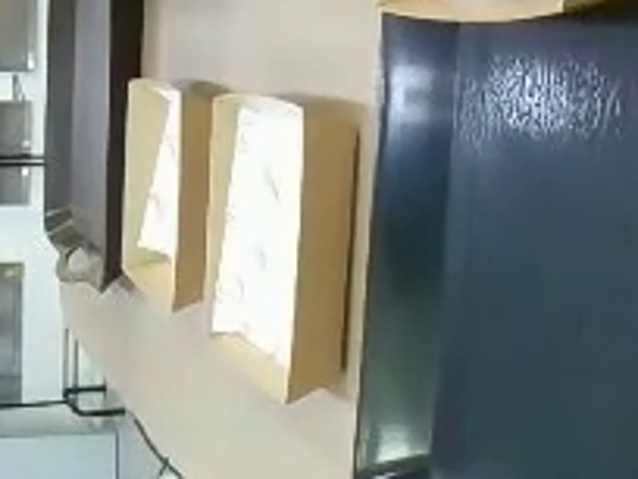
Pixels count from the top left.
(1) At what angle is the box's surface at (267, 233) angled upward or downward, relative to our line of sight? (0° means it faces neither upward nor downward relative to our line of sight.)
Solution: Down by 4°
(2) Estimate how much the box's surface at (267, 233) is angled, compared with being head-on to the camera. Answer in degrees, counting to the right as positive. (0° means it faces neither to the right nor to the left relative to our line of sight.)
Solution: -65
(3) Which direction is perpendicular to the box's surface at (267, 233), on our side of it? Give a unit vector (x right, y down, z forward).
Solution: (-0.89, 0.03, -0.46)
